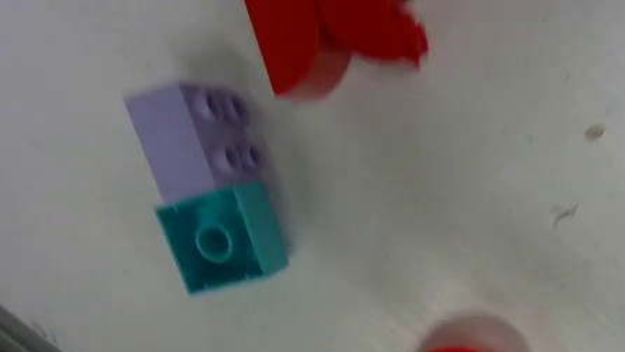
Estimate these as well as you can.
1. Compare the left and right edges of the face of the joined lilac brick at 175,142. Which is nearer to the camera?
The right edge.
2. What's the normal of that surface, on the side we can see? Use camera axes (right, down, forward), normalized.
x=-0.31, y=0.08, z=-0.95
